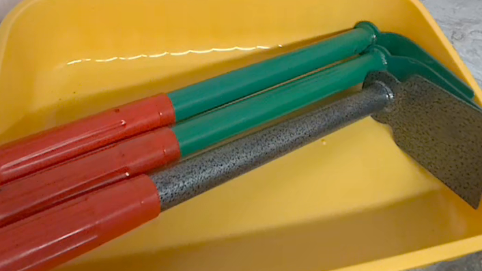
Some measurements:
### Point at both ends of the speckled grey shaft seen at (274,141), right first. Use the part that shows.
(391,89) and (155,193)

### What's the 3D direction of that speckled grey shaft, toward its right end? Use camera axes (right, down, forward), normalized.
[0.79, -0.30, 0.54]

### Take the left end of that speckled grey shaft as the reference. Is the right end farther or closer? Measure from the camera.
Farther

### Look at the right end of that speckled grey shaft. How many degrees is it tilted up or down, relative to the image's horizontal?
24 deg up

